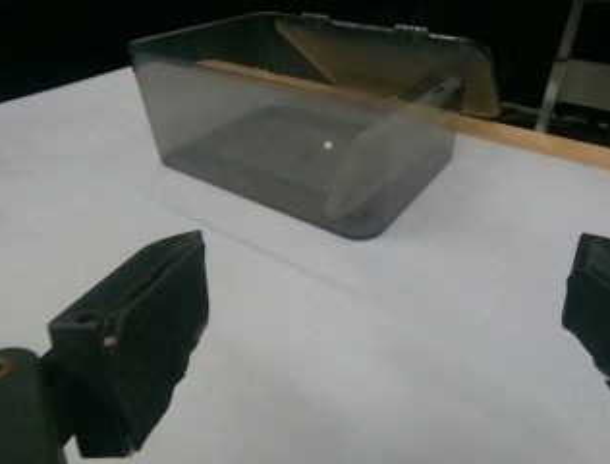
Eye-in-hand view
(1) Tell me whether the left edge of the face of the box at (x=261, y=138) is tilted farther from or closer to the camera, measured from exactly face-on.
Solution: Farther.
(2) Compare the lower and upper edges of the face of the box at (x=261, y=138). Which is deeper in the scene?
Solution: Lower.
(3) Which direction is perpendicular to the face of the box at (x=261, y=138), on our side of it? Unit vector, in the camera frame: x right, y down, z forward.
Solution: x=-0.59, y=0.52, z=-0.62
